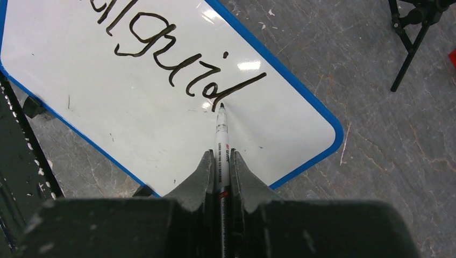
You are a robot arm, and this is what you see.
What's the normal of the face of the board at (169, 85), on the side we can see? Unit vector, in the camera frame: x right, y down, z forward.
x=-0.27, y=0.47, z=-0.84
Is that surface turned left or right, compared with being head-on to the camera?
Left
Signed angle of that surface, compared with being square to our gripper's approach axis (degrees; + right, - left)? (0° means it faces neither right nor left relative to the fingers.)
-17
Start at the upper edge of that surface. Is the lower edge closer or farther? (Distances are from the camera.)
Farther
